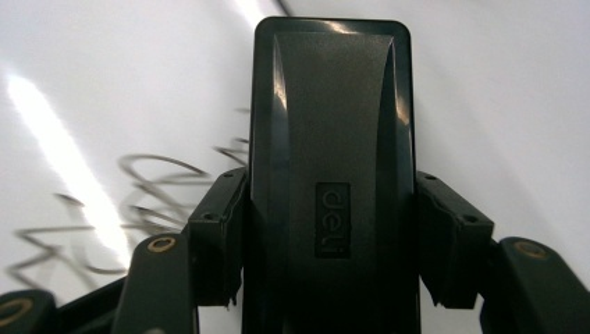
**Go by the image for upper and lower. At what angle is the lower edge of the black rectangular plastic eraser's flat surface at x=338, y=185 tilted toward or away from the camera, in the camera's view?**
toward by 4 degrees

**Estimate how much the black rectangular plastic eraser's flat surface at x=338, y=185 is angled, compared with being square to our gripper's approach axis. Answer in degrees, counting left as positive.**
1

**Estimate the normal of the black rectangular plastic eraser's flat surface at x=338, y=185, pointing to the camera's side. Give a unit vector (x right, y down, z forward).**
x=-0.01, y=-0.13, z=-0.99

